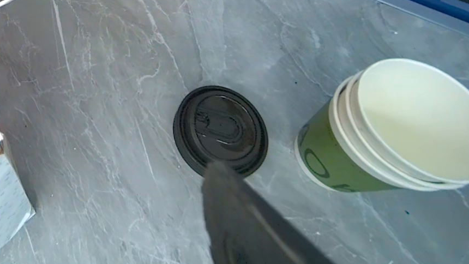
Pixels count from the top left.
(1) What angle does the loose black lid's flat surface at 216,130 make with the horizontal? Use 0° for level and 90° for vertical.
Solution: 4 deg
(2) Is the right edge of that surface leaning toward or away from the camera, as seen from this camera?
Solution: away from the camera
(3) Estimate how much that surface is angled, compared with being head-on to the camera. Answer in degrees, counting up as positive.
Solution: 15
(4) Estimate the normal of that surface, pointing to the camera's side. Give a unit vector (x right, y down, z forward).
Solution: x=0.27, y=-0.25, z=-0.93
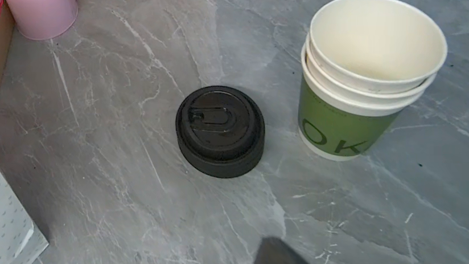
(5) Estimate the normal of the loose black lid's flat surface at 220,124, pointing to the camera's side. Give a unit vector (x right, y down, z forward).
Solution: x=0.04, y=-0.46, z=-0.89
